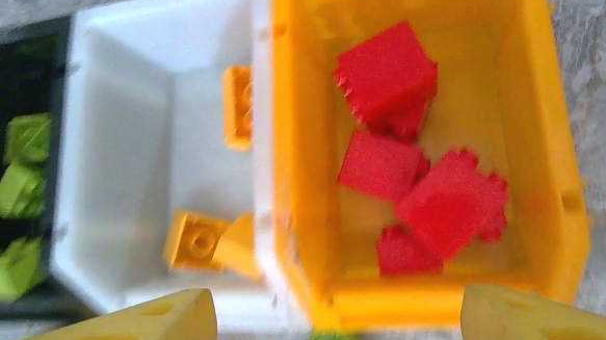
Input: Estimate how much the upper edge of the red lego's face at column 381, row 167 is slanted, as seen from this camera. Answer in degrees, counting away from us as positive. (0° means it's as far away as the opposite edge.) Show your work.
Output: Normal (right, down, forward): (-0.29, -0.10, -0.95)
Result: 6
